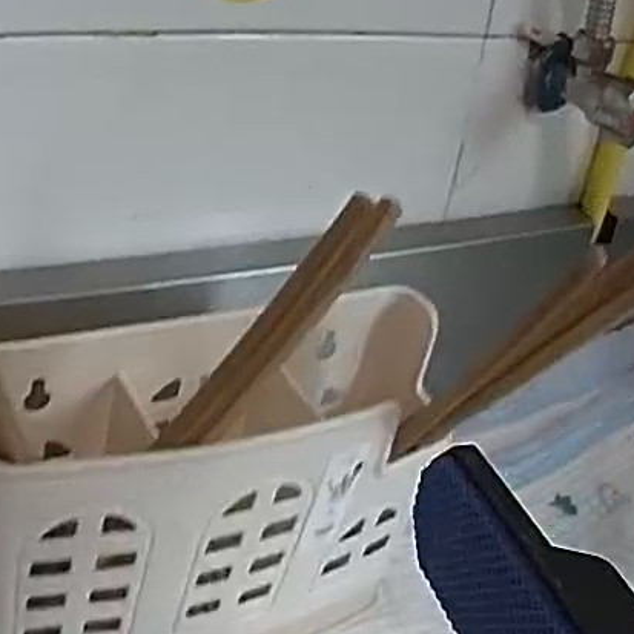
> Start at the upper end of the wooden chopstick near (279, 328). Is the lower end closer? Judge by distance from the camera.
Nope.
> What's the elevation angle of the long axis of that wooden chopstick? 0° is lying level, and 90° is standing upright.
66 deg.
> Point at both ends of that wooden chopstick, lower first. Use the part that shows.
(166, 457) and (388, 195)
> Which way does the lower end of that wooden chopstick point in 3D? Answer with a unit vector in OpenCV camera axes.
(-0.59, 0.68, 0.44)
